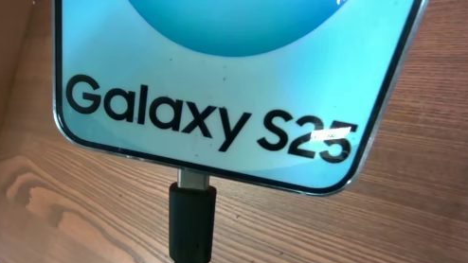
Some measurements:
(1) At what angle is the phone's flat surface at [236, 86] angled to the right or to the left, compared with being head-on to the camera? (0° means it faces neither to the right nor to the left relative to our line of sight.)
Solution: 2° to the left
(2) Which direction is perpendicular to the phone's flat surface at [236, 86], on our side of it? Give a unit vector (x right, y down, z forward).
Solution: (-0.04, 0.19, -0.98)
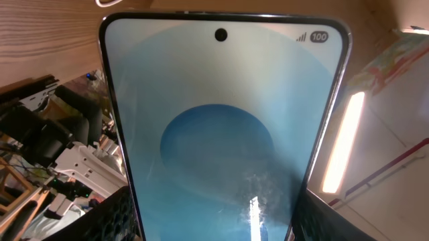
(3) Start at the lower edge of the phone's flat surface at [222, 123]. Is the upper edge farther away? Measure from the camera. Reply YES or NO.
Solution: NO
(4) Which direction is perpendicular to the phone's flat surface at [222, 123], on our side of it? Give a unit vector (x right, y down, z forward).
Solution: (-0.06, 0.46, -0.89)
